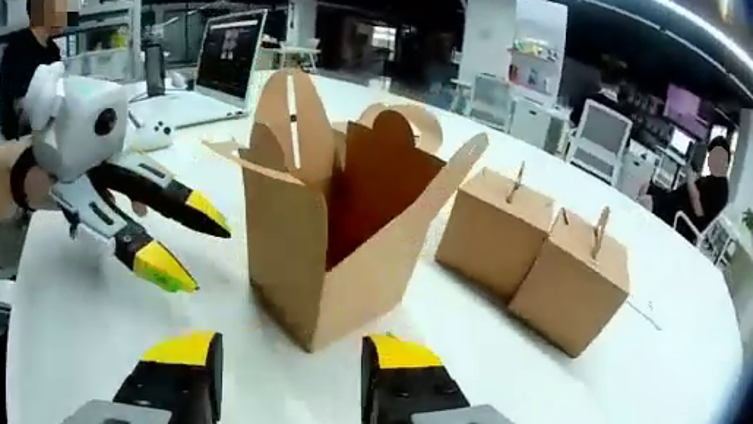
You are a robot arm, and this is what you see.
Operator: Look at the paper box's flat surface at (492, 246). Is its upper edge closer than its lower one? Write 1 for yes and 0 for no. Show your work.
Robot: Normal (right, down, forward): [-0.62, 0.29, -0.73]
Result: 1
